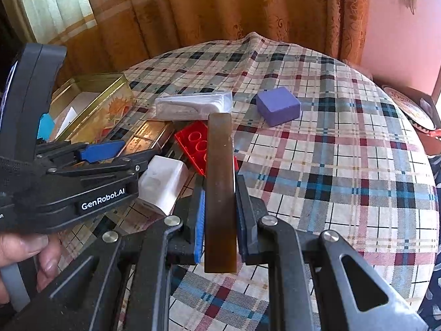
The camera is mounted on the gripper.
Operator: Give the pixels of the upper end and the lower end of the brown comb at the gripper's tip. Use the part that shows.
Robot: x=219, y=113 and x=221, y=273
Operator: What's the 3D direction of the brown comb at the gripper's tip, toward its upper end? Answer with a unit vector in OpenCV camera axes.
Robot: [-0.01, -0.91, 0.42]
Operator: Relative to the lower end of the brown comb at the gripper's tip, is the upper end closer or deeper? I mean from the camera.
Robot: deeper
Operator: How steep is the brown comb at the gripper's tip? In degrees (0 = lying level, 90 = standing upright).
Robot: 13°
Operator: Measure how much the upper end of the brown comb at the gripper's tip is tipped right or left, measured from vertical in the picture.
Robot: left by 1°
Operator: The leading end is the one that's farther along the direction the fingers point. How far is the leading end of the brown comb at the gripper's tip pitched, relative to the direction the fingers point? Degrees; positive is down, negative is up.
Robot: -40
